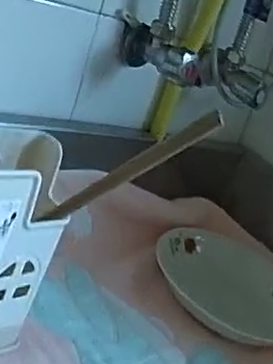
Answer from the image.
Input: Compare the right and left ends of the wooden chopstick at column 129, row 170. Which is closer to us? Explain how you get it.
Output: Ends: right column 221, row 117; left column 36, row 224
Axis, left to right (right, down, forward): x=0.87, y=-0.48, z=-0.14
Result: Right
